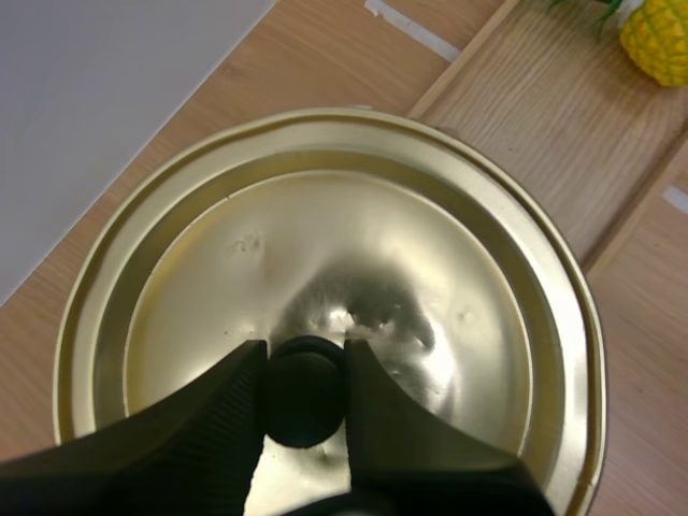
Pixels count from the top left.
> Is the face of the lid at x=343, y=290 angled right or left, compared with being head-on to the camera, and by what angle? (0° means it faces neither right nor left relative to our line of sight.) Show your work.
Normal (right, down, forward): (-0.11, -0.04, -0.99)
Result: 6 degrees left
